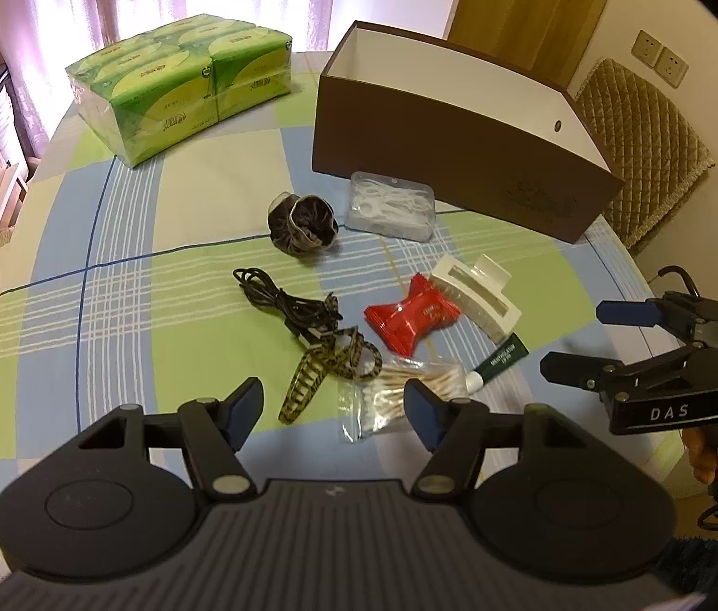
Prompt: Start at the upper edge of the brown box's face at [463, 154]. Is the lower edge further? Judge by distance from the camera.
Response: Yes.

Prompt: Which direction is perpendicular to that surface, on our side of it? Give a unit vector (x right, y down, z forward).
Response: [-0.15, 0.86, -0.49]

